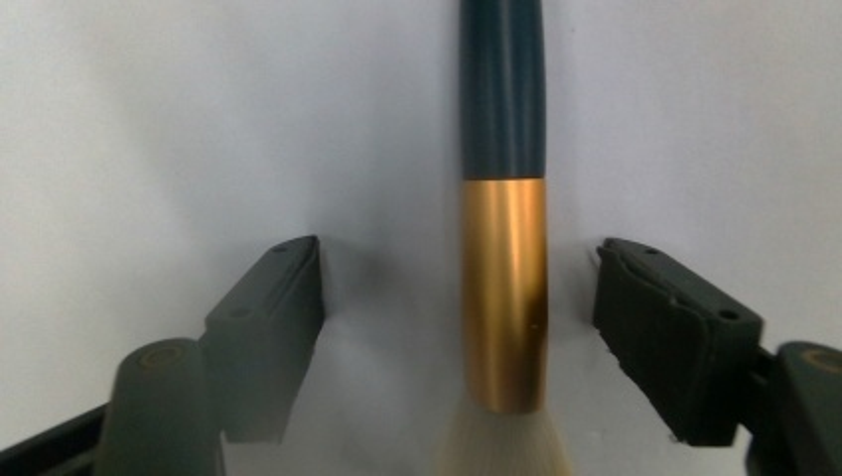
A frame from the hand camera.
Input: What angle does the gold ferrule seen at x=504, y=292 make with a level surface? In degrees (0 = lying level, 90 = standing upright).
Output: 5°
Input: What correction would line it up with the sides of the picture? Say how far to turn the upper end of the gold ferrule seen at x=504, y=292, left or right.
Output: turn it 2° right
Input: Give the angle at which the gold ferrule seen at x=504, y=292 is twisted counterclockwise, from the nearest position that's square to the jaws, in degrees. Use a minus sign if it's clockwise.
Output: 4
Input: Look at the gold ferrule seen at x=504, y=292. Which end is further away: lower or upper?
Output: lower
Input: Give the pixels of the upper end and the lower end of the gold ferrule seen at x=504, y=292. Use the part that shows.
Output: x=500, y=179 and x=509, y=412
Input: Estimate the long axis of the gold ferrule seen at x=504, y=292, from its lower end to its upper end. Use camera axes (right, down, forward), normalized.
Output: x=-0.06, y=-0.99, z=-0.12
